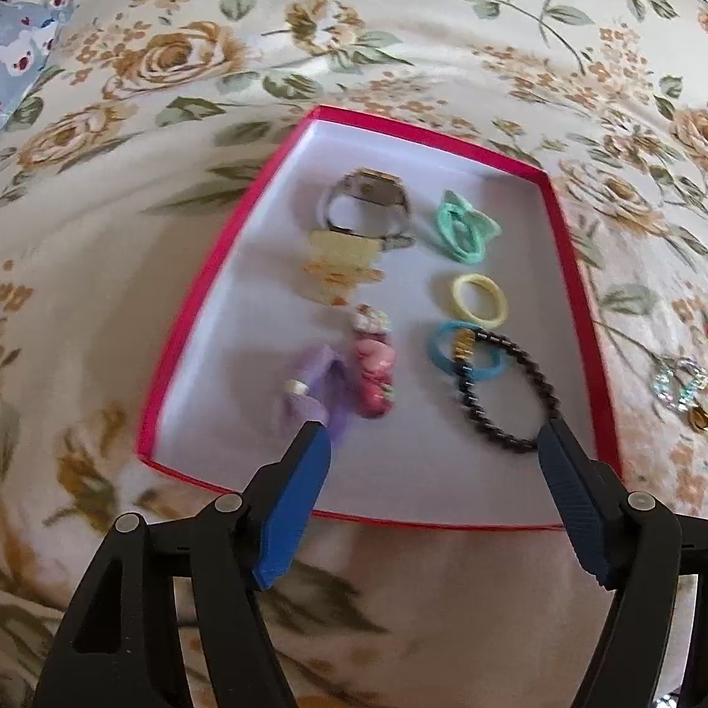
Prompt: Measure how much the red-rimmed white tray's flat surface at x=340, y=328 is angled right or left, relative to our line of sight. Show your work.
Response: Normal (right, down, forward): (0.12, -0.48, -0.87)
Result: 7 degrees right

